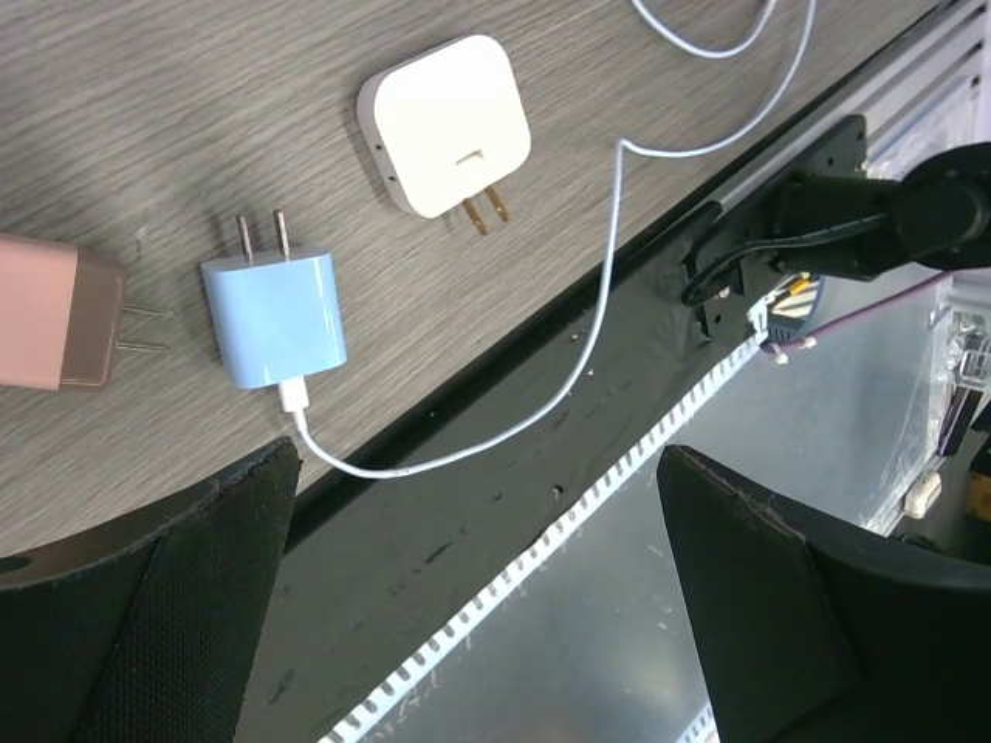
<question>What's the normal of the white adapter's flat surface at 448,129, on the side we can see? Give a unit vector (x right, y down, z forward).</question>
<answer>(0.58, 0.29, -0.76)</answer>
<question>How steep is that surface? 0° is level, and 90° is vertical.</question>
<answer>1 degree</answer>
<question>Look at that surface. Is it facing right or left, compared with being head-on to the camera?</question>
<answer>Right</answer>
